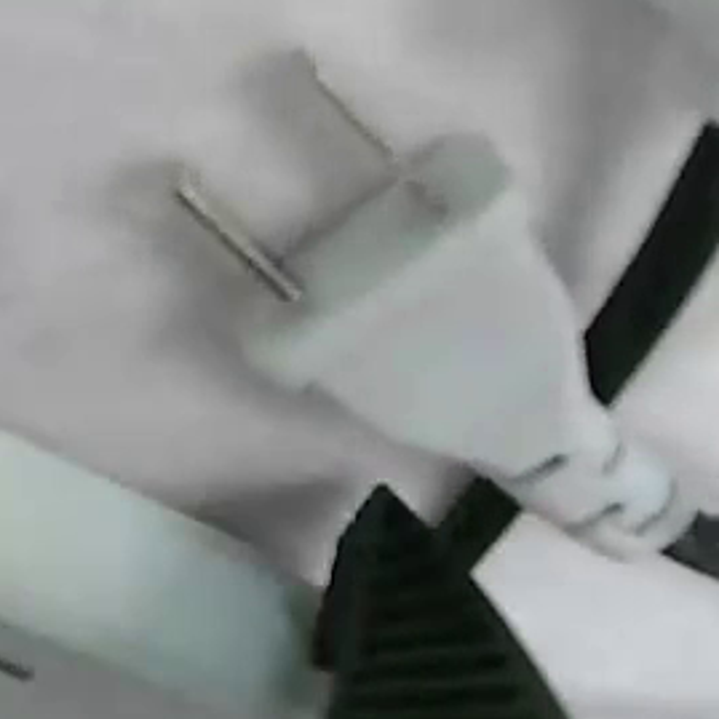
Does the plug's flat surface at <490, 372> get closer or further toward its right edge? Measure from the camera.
Further
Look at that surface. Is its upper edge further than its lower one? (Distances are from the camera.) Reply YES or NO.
NO
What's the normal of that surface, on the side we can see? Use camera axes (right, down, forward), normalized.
(0.20, 0.68, -0.70)
